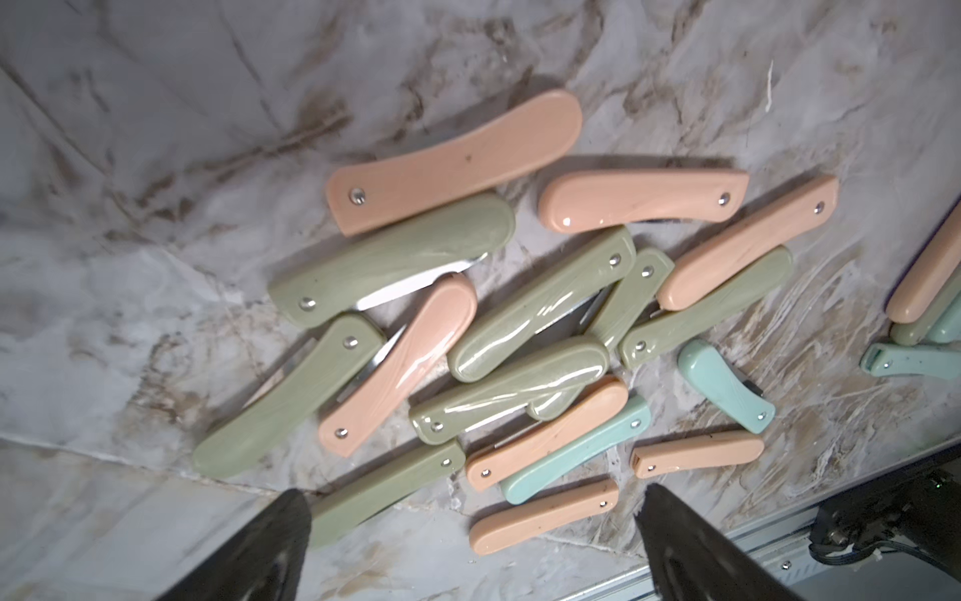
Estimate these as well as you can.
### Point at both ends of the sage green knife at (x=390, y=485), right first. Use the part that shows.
(x=461, y=446) and (x=306, y=530)

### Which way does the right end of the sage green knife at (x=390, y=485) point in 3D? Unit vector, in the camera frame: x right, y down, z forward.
(0.89, -0.45, 0.05)

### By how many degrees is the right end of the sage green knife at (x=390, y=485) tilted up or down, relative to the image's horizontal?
29° up

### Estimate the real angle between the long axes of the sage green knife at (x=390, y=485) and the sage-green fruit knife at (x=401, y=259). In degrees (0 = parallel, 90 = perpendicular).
5°

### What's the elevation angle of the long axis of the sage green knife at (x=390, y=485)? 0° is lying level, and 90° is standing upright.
0°

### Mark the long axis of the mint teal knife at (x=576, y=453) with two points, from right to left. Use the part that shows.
(x=652, y=409) and (x=503, y=495)

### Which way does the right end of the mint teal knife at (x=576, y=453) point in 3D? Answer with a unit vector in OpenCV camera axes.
(0.88, -0.47, 0.04)

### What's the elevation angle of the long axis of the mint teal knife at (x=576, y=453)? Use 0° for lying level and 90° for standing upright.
0°

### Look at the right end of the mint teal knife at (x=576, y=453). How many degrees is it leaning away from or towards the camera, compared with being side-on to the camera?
5° away

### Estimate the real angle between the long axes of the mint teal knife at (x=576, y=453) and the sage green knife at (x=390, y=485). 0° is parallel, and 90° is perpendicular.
2°

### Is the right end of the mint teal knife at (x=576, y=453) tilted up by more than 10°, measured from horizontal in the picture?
Yep

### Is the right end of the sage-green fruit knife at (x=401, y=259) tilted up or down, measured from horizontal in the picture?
Up

